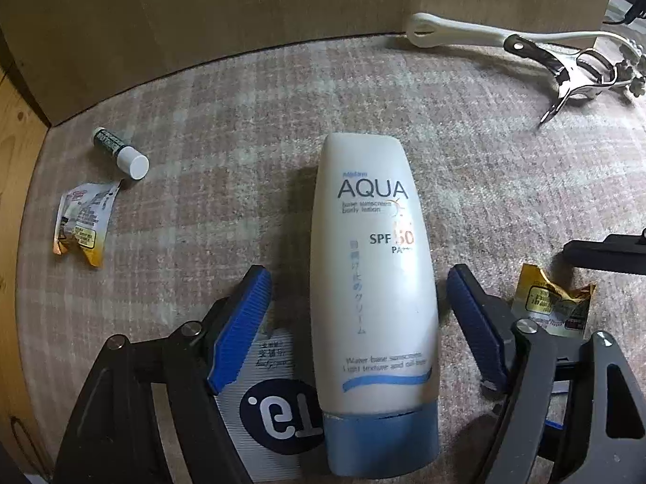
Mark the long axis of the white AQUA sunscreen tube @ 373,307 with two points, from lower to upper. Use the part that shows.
391,477 and 355,131
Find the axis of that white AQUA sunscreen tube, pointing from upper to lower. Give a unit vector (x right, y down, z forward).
x=0.04, y=0.95, z=-0.30
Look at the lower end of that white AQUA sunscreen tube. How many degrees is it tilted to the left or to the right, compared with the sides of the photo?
right by 6°
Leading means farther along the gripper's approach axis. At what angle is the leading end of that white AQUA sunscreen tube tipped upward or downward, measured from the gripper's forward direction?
up by 48°
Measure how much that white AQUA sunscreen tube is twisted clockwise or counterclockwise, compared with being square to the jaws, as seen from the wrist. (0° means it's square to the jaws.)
CCW by 7°
